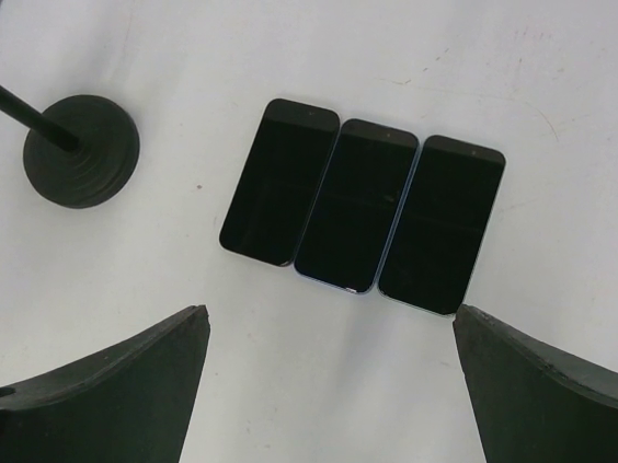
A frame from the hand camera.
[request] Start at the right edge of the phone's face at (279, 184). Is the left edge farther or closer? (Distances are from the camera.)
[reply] farther
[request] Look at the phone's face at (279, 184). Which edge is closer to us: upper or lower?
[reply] lower
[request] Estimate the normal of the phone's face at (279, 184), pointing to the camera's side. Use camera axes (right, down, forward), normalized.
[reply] [-0.20, -0.23, -0.95]
